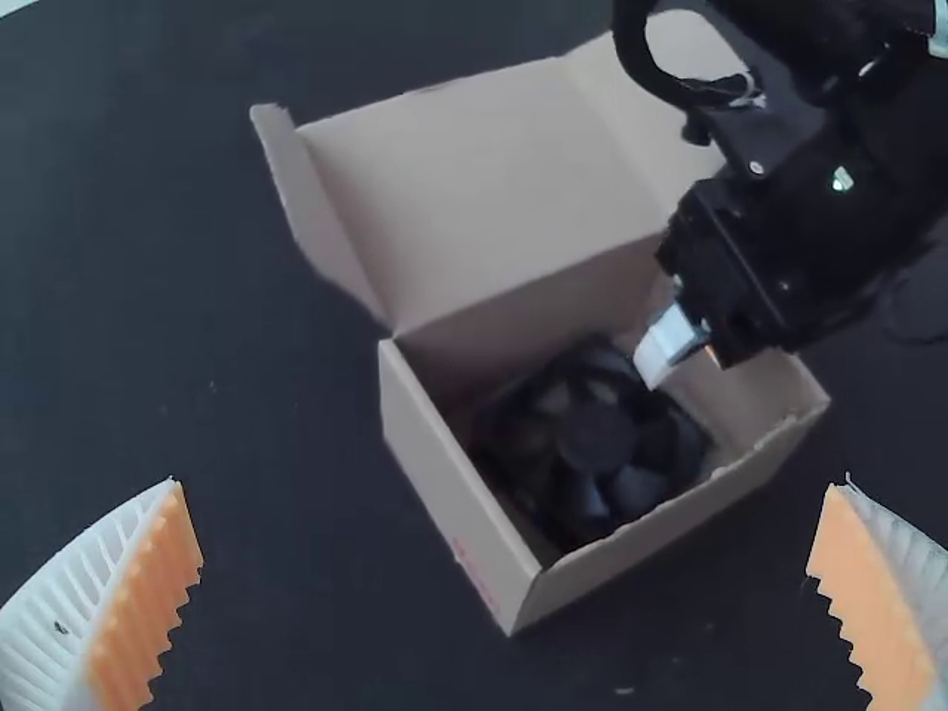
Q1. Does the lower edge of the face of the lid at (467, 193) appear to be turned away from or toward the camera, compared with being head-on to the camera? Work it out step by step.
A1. Normal (right, down, forward): (0.21, -0.41, -0.89)
Result: Toward.

